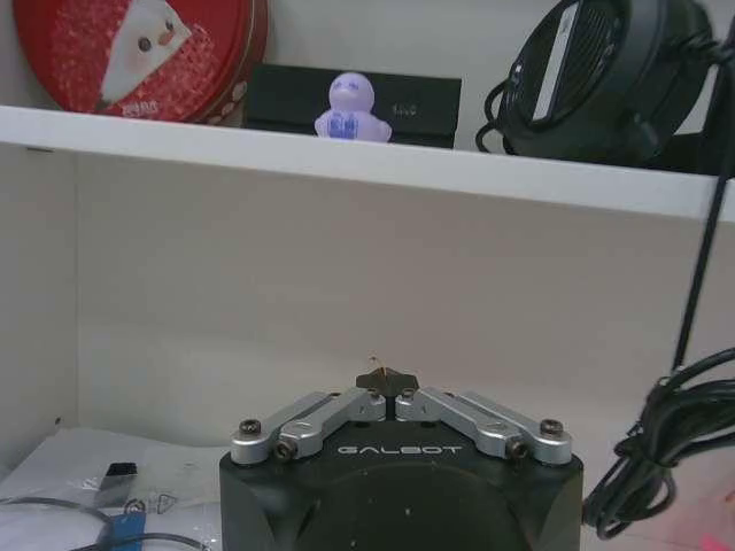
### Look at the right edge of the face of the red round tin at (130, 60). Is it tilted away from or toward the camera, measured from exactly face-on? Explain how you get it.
Normal (right, down, forward): [-0.14, 0.15, -0.98]
Result: toward

